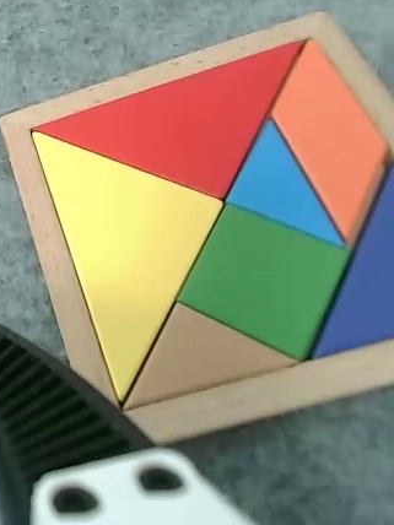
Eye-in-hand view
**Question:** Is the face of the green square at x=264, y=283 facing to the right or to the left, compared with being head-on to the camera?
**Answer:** to the right

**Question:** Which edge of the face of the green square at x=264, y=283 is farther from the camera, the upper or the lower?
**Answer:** the upper edge

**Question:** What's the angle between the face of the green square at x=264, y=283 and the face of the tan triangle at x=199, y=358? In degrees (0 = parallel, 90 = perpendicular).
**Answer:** 1°

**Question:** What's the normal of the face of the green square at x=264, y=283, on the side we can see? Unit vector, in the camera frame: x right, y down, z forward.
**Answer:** (0.11, -0.37, -0.92)

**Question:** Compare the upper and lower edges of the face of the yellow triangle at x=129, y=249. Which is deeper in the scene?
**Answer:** the upper edge

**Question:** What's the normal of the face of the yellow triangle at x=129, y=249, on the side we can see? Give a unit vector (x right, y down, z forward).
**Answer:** (0.08, -0.36, -0.93)

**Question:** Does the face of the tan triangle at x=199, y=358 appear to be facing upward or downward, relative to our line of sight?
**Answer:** upward

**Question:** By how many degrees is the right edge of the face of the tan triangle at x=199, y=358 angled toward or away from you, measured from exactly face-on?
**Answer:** 6° away from me

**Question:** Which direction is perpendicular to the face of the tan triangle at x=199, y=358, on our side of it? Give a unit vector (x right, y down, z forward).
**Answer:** (0.10, -0.35, -0.93)

